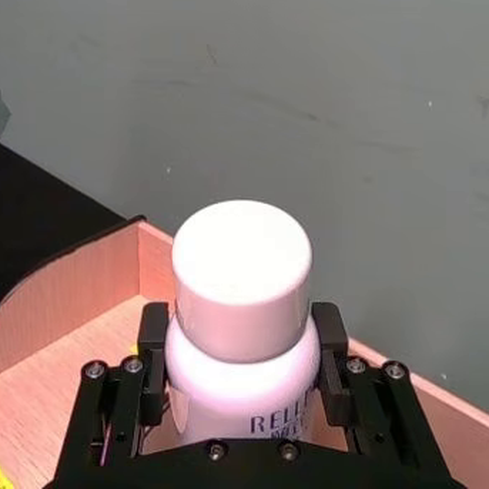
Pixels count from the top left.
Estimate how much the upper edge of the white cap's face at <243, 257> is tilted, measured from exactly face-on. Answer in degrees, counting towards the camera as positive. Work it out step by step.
Normal (right, down, forward): [-0.01, -0.72, -0.69]
Result: -45
